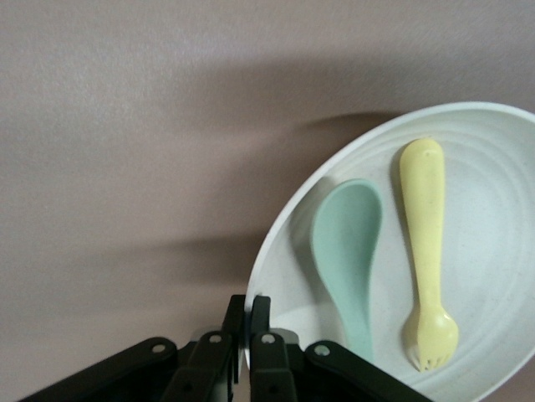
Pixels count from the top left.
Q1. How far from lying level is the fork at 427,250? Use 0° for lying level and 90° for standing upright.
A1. 1°

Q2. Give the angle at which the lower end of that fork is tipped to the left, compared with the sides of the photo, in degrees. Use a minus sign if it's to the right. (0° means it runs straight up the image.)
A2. -5

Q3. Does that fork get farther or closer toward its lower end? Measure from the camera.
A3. Farther

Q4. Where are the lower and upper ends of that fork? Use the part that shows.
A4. 437,372 and 418,139

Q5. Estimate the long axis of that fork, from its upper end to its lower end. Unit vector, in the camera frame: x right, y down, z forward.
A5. x=0.24, y=0.91, z=0.33

